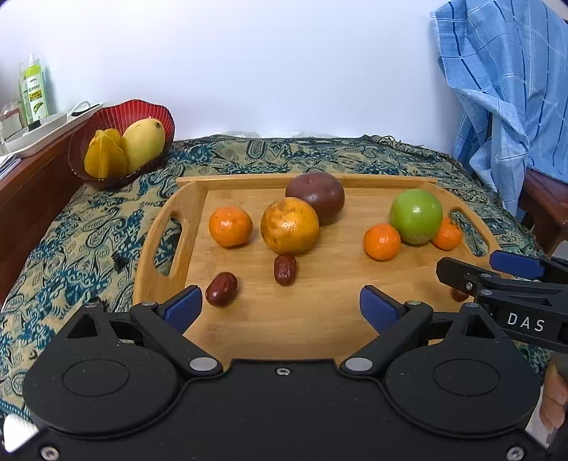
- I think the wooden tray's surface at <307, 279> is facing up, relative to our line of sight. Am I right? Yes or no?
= Yes
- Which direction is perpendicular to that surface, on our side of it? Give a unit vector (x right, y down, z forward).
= x=0.03, y=-0.75, z=-0.66
